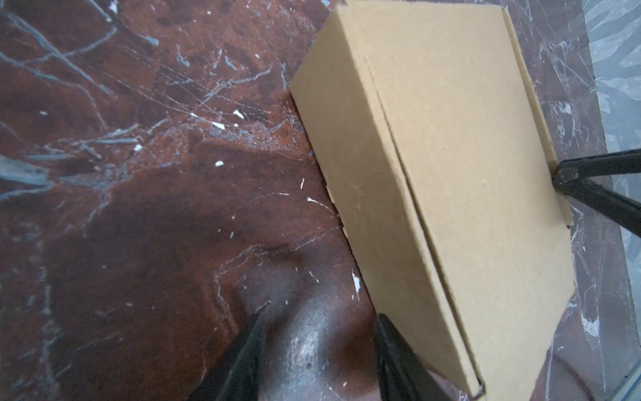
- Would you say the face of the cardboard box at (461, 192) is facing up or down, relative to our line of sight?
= Up
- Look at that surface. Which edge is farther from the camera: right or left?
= The right edge
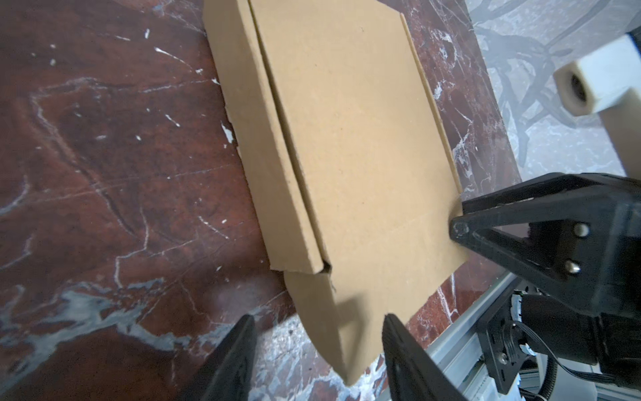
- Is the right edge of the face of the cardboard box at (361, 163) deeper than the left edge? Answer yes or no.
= Yes
